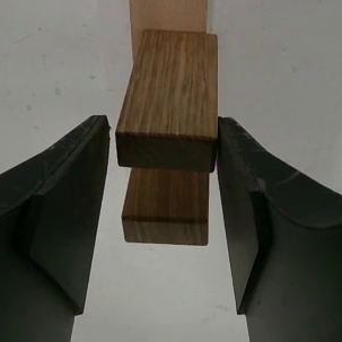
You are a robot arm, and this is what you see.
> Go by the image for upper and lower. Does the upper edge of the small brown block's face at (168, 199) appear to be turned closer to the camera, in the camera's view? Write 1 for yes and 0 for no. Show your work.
Normal (right, down, forward): [-0.07, -0.50, -0.86]
Result: 0
